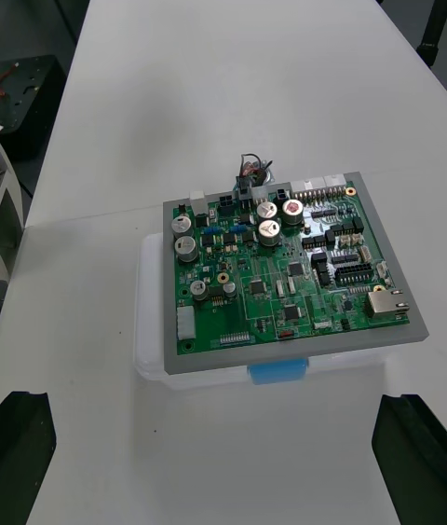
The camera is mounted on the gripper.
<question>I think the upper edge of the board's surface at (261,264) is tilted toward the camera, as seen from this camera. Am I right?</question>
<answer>No.</answer>
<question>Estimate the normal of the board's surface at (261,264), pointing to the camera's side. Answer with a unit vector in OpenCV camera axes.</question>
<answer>x=-0.13, y=-0.46, z=-0.88</answer>
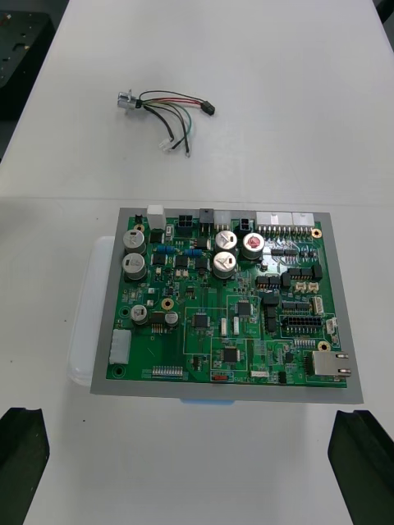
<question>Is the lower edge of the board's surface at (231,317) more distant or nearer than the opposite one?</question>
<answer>Nearer.</answer>
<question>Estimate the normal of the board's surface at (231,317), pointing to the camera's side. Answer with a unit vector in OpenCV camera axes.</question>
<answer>x=-0.02, y=-0.42, z=-0.91</answer>
